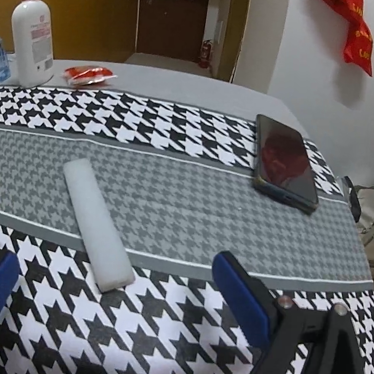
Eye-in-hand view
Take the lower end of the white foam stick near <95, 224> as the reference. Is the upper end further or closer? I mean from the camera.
Further
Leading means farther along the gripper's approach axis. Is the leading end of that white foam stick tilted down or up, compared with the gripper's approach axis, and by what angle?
32° up
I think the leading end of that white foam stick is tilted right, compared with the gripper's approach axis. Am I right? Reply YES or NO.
NO
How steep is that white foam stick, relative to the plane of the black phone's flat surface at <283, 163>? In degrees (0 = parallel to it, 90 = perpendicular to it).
0°
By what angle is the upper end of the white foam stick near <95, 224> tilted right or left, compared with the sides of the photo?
20° left
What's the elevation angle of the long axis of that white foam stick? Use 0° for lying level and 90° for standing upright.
1°
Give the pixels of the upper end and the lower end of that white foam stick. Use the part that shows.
<73, 160> and <119, 287>
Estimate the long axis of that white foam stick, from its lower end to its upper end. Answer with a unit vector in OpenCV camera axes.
x=-0.51, y=-0.69, z=0.51
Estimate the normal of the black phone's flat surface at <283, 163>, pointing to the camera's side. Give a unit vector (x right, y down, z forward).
x=0.24, y=-0.69, z=-0.68
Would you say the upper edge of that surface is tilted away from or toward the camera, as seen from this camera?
Away
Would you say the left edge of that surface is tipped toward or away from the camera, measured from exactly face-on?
Toward
